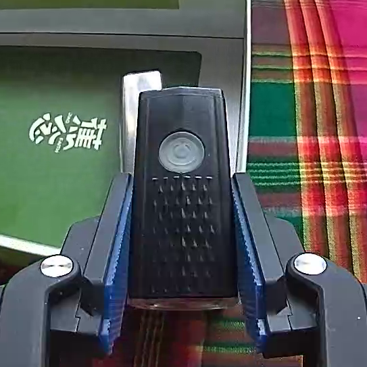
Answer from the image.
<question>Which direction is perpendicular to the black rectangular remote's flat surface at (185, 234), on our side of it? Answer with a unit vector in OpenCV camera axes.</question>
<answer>(-0.07, -0.32, -0.94)</answer>
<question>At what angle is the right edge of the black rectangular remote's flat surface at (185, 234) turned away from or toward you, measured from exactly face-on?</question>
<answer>4° toward</answer>
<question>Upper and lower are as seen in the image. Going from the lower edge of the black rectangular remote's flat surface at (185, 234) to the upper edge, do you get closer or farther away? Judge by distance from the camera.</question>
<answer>farther away</answer>
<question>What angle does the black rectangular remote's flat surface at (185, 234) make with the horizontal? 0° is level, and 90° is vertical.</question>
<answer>10°</answer>
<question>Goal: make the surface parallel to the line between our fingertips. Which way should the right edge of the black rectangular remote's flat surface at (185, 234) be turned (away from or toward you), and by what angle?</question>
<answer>turn it 5° away from me</answer>
